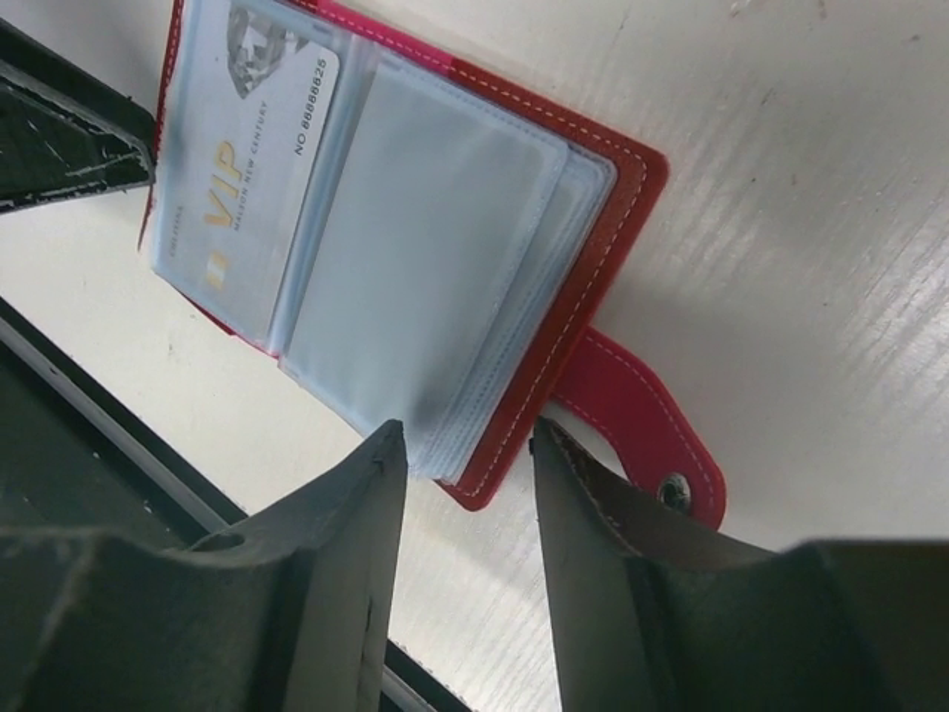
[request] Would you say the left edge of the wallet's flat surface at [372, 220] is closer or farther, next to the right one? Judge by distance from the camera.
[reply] Farther
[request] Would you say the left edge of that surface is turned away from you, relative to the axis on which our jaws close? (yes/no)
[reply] Yes
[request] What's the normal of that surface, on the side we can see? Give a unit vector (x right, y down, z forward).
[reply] [-0.47, 0.19, -0.86]
